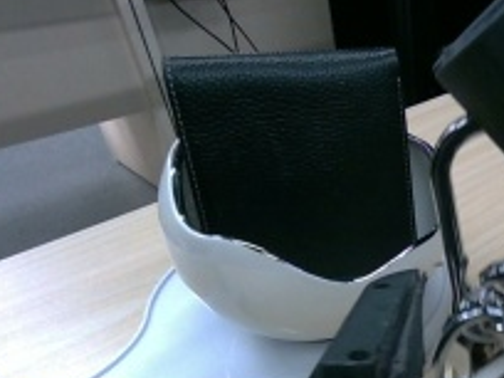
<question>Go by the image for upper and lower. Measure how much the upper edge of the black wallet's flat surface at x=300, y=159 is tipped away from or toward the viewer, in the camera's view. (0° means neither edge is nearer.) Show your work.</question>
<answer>Normal (right, down, forward): x=-0.04, y=0.17, z=-0.98
Result: Toward the viewer by 7 degrees.</answer>
